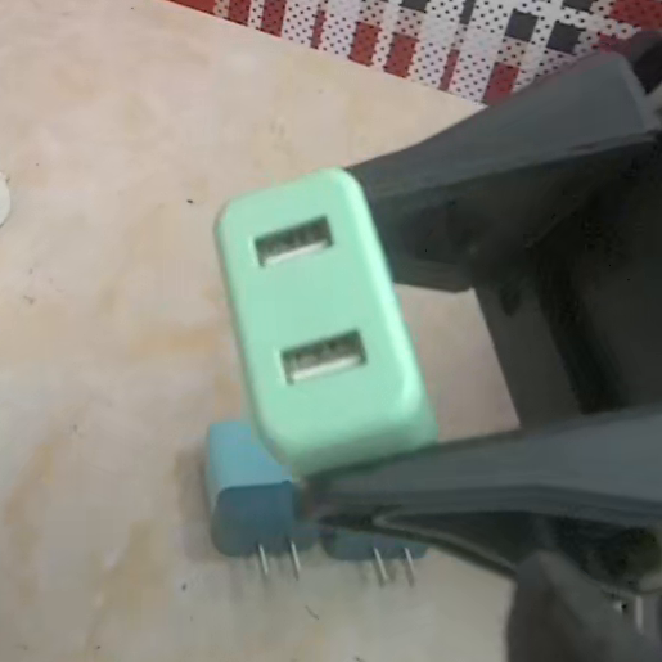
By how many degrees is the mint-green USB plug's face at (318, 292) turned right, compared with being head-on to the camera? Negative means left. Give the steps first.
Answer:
Normal (right, down, forward): x=-0.16, y=-0.23, z=-0.96
Result: -11
